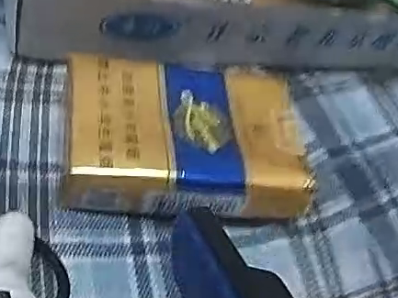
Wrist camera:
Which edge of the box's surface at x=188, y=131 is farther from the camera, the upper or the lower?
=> the upper edge
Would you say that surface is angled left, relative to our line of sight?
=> no
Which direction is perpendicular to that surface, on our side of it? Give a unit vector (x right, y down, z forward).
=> x=0.33, y=-0.59, z=-0.74
